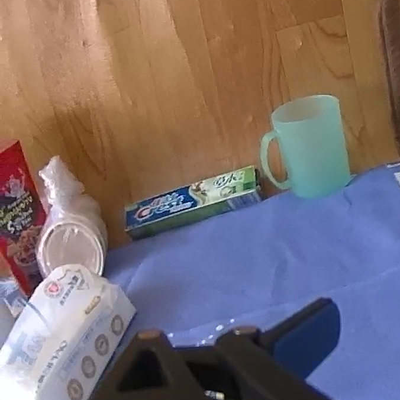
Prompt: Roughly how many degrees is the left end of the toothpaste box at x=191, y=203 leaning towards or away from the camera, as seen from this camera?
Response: 21 degrees away from the camera

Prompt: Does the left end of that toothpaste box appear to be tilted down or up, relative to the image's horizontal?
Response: Down

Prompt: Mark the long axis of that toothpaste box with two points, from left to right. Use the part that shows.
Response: x=124, y=226 and x=260, y=182

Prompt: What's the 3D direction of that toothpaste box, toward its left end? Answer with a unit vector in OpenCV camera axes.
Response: x=-0.91, y=0.27, z=0.33

